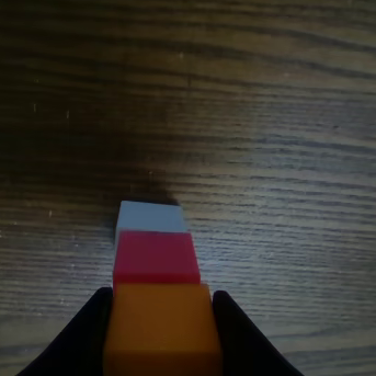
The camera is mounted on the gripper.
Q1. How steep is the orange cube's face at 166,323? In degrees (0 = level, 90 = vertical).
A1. 83°

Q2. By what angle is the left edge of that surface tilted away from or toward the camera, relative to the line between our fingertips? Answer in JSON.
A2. {"direction": "none", "degrees": 0}

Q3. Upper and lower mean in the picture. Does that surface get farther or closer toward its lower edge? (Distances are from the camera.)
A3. Closer

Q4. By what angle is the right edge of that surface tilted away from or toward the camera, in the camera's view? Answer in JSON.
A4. {"direction": "away", "degrees": 1}

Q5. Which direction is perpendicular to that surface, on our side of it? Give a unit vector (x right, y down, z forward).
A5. [0.03, -0.91, -0.42]

